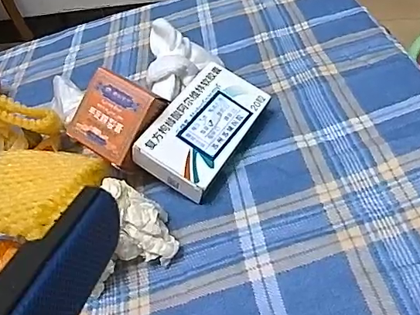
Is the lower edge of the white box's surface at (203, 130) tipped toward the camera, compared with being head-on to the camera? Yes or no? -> yes
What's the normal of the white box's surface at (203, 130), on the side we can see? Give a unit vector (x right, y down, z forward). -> [0.17, -0.52, -0.84]
